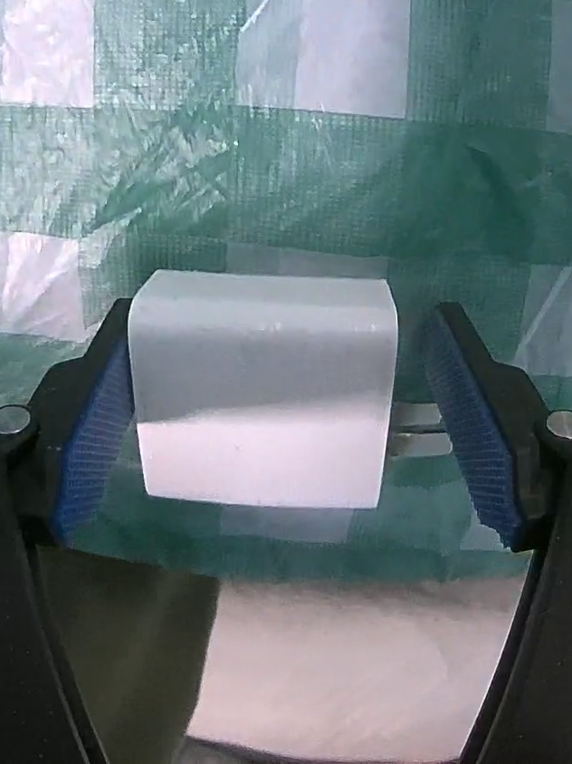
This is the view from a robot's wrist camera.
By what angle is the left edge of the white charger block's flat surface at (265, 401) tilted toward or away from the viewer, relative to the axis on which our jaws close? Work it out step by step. Normal (right, down, forward): [-0.01, 0.50, -0.86]
Line between the fingertips: [1.00, 0.00, 0.01]
Result: 1 degree away.
